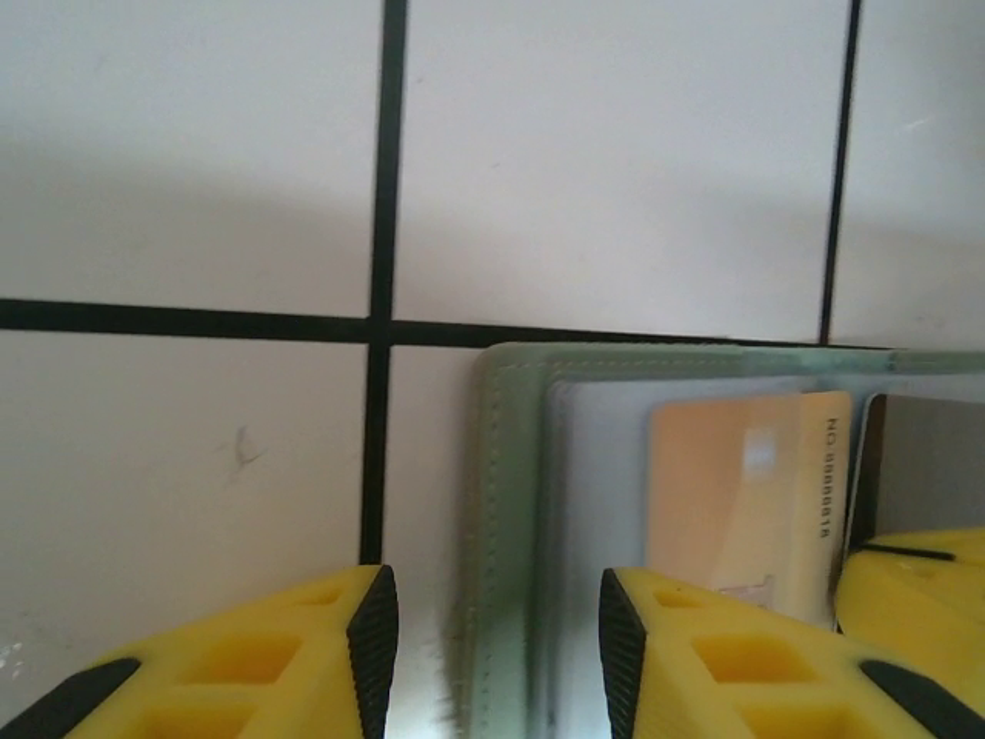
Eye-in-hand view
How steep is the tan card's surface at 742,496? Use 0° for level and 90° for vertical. 4°
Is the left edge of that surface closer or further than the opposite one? closer
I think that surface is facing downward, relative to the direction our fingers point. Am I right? no
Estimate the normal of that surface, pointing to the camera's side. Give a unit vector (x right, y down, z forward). x=0.36, y=0.04, z=-0.93
